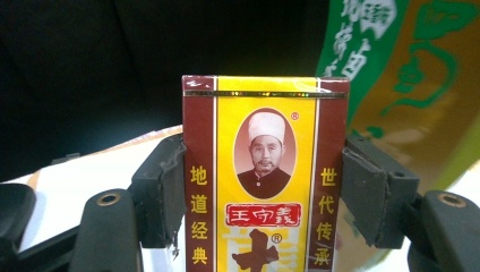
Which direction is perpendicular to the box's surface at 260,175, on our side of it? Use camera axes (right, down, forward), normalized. (0.02, 0.13, -0.99)
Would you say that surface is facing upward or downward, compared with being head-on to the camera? down
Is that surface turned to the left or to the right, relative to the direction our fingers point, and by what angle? right by 1°
